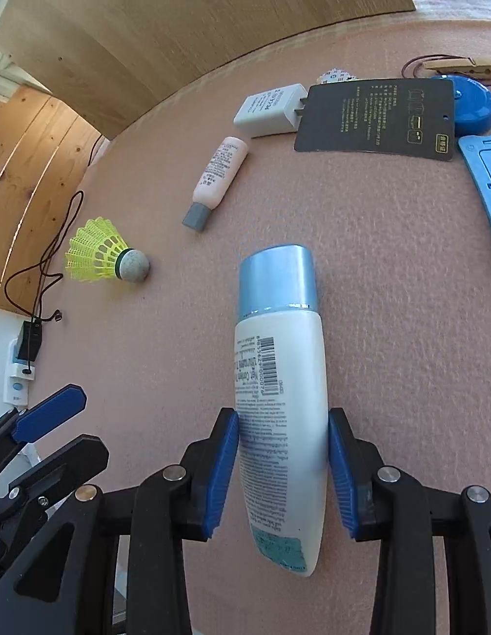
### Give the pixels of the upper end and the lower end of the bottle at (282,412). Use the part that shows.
(275,245) and (289,577)

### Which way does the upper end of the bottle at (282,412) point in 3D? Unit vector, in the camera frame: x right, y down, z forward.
x=-0.02, y=-0.97, z=0.24

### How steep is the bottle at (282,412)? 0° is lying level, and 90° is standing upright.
3°

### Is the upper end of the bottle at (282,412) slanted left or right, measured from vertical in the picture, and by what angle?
left by 2°

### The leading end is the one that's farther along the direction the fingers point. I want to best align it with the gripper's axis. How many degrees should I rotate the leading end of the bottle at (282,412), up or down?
turn it down by 66°

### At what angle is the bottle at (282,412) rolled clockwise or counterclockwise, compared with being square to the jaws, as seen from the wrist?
counterclockwise by 3°

